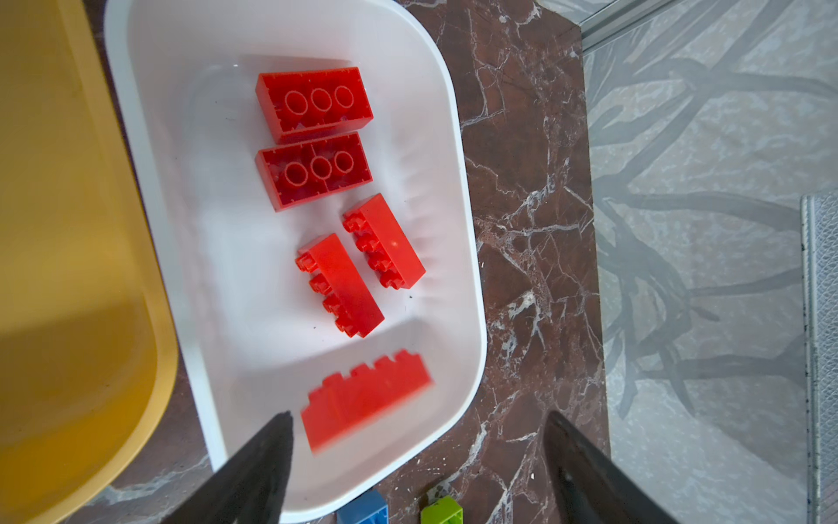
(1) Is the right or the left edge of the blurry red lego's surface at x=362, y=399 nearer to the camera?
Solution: Left.
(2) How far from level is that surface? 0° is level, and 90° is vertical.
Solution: 20 degrees.
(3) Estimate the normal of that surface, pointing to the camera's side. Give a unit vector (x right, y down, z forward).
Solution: x=0.46, y=-0.31, z=-0.83
